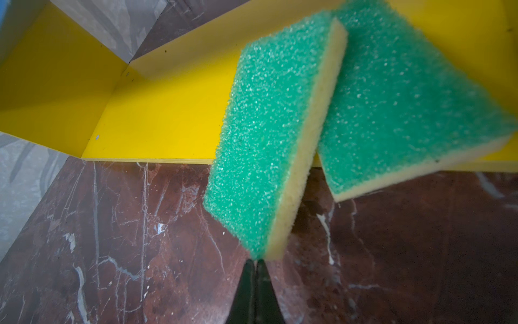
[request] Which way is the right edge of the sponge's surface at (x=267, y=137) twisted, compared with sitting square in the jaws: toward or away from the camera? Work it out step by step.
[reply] Normal (right, down, forward): [-0.62, -0.22, -0.75]
Line between the fingertips: [1.00, 0.00, 0.05]
Result: toward the camera
